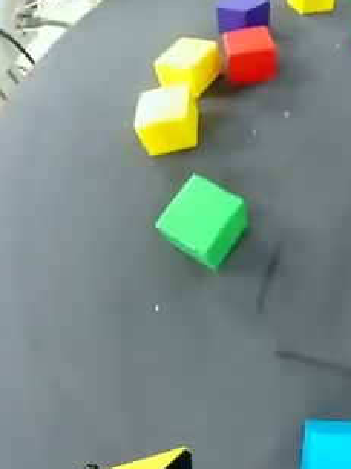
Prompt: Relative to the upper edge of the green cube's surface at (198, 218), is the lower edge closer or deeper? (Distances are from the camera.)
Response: Closer.

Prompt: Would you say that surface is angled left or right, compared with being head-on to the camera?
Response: Left.

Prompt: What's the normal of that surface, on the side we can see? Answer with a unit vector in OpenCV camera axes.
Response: (-0.33, -0.32, -0.89)

